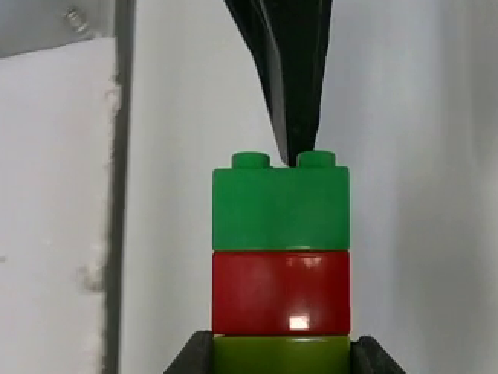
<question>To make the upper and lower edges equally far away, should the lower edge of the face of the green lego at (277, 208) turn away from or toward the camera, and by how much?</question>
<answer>Turn it away from the camera by 7 degrees</answer>
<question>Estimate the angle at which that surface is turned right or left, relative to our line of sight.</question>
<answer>Left by 4 degrees</answer>
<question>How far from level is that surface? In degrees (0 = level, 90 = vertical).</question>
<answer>15 degrees</answer>
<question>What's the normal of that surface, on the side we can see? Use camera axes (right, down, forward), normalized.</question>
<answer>[-0.12, -0.16, -0.98]</answer>
